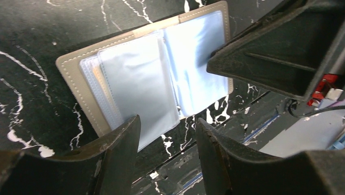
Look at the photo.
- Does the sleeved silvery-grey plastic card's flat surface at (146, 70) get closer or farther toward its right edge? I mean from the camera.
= Farther
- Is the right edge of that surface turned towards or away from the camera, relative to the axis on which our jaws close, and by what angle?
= 28 deg away from the camera
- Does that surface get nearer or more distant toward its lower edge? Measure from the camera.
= More distant
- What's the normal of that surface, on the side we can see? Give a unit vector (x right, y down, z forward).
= (0.49, 0.34, -0.80)
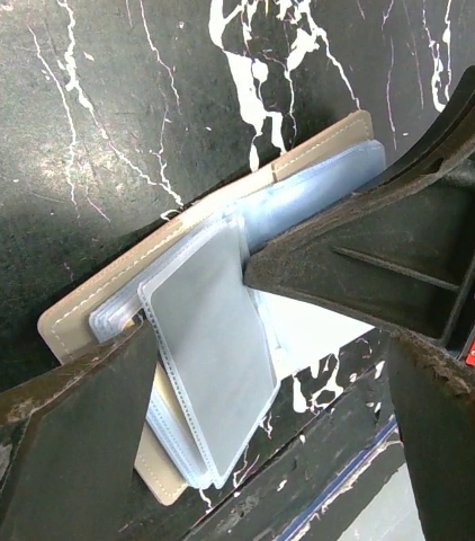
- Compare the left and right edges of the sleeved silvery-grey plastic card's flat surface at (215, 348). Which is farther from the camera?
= The right edge
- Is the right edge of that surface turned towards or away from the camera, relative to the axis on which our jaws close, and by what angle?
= 57 deg away from the camera
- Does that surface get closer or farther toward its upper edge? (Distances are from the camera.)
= Closer
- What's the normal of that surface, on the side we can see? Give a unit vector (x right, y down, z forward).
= (0.80, 0.13, -0.59)
